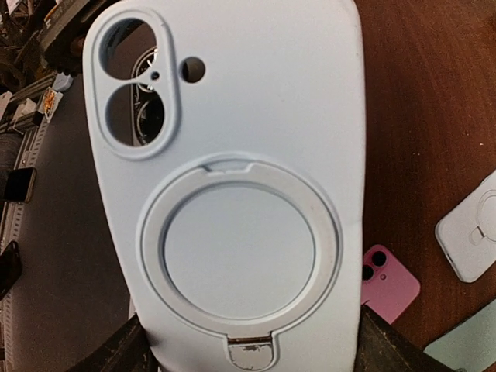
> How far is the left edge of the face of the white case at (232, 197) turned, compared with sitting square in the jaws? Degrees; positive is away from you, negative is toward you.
-1
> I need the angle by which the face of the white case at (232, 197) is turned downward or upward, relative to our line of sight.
13° down
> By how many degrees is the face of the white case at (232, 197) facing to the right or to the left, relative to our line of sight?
4° left
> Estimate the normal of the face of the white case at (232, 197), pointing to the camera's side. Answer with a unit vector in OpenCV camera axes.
(-0.01, 0.18, -0.98)
